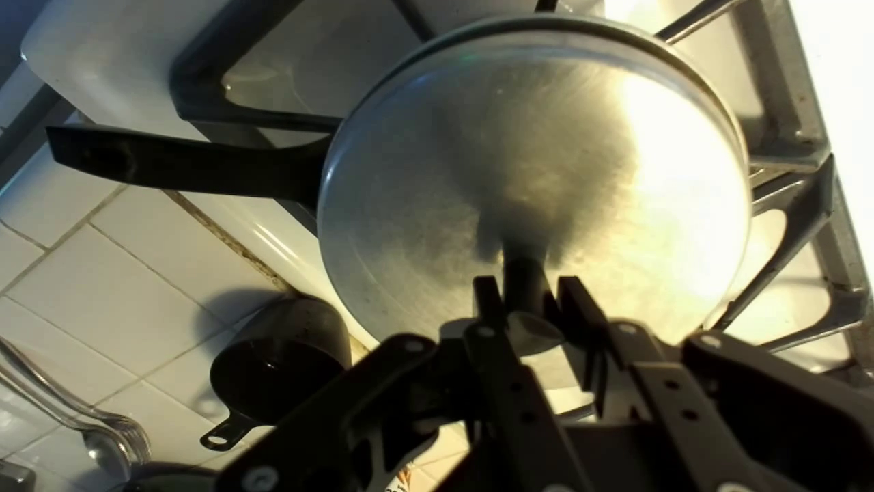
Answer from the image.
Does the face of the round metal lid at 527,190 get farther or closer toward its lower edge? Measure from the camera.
Farther.
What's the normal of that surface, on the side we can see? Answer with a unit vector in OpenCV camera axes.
[-0.11, 0.61, -0.78]
